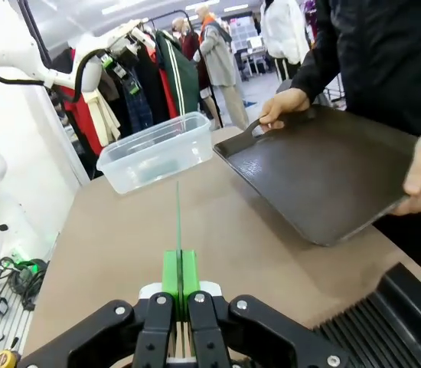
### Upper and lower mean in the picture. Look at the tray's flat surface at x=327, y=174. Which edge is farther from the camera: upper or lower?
Upper

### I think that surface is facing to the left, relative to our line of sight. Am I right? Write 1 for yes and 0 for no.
1

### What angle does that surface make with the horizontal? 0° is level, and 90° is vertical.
6 deg

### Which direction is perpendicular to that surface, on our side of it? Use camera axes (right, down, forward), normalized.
[-0.39, -0.80, -0.45]

